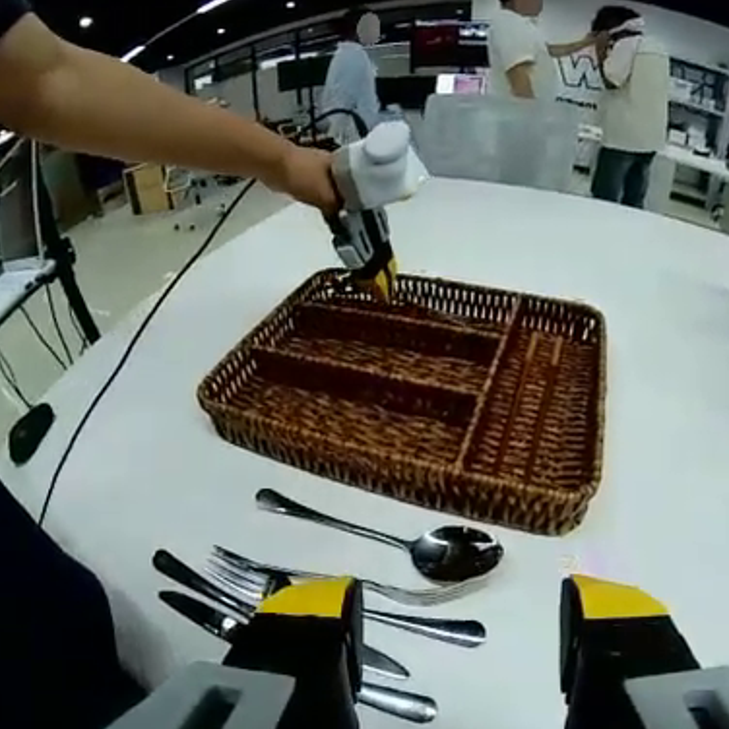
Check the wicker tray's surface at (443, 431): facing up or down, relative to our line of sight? up
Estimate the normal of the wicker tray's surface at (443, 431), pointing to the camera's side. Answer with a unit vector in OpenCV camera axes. x=-0.14, y=-0.76, z=-0.64
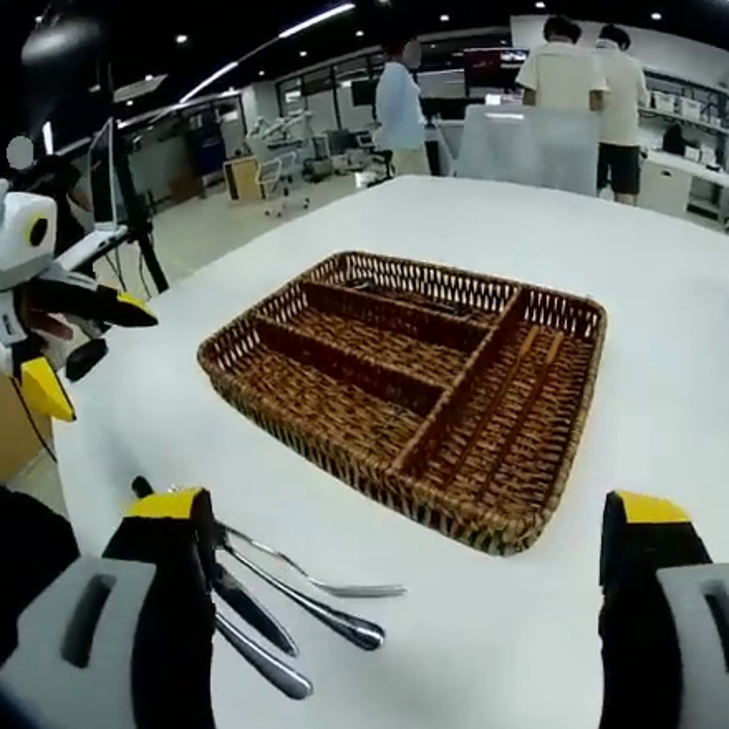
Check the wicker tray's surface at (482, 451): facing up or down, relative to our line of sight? up
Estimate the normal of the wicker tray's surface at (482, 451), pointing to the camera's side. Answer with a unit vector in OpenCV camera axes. x=-0.17, y=-0.73, z=-0.66
